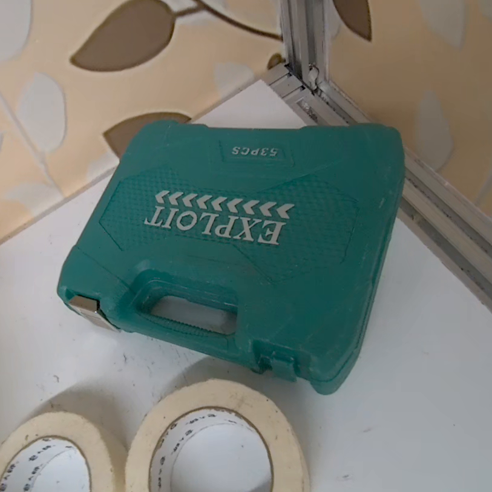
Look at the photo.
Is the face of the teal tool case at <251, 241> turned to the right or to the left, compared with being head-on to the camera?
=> left
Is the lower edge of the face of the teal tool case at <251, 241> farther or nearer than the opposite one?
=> nearer
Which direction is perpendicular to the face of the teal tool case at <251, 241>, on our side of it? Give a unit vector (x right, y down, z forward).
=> x=-0.21, y=-0.56, z=-0.80
